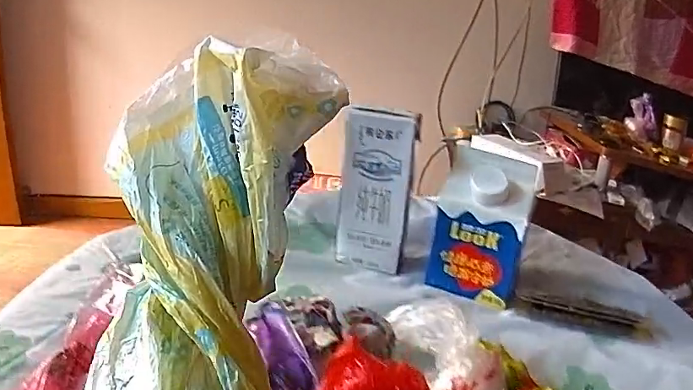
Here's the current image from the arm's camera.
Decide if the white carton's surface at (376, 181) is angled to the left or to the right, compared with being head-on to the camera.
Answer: left
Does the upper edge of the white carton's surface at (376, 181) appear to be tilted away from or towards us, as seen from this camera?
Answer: towards
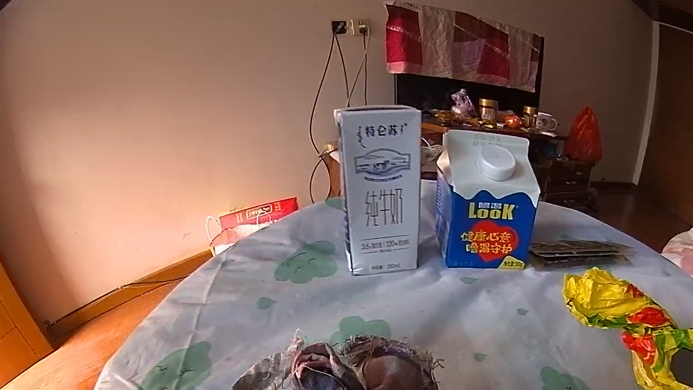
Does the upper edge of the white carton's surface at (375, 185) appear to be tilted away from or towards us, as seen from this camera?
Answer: towards
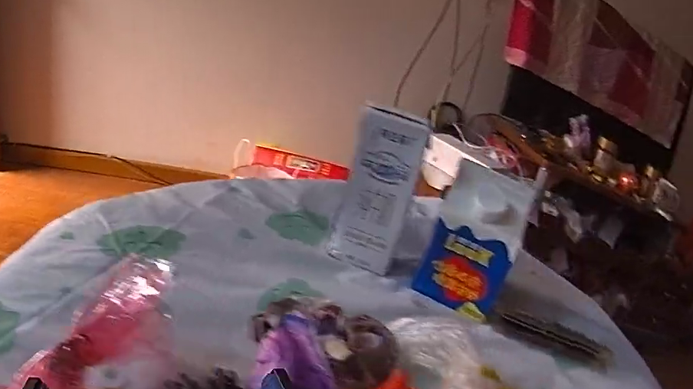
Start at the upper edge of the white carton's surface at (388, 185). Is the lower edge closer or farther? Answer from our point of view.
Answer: farther
